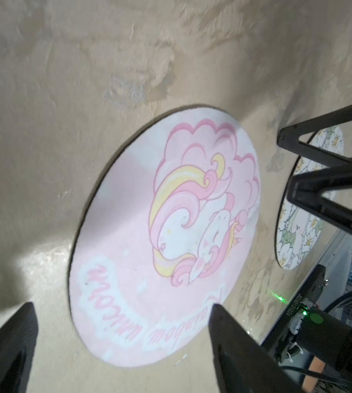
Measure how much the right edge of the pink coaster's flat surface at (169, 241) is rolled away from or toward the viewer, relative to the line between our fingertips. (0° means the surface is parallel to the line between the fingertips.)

Away from the viewer by 33°

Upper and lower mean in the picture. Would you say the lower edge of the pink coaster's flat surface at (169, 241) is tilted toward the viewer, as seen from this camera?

No

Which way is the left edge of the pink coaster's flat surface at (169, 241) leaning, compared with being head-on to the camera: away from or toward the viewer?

Toward the viewer

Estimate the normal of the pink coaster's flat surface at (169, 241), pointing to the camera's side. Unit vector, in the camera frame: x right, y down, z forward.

x=0.69, y=0.27, z=-0.67

